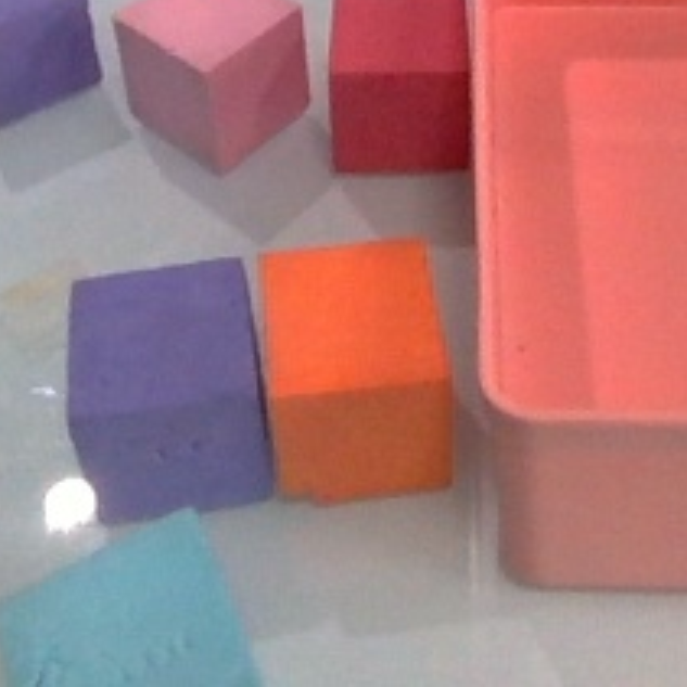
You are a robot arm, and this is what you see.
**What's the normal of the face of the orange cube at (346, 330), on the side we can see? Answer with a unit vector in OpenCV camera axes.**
[-0.07, -0.60, -0.80]

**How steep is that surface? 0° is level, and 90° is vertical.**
2°

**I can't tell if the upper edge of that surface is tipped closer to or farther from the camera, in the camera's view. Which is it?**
farther from the camera

